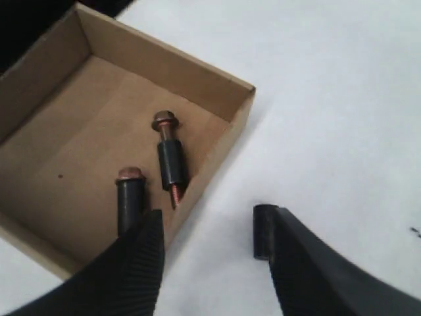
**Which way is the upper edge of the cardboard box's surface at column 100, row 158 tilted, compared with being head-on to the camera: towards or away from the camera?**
Away.

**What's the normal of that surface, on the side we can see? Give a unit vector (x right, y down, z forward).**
(0.07, -0.41, -0.91)

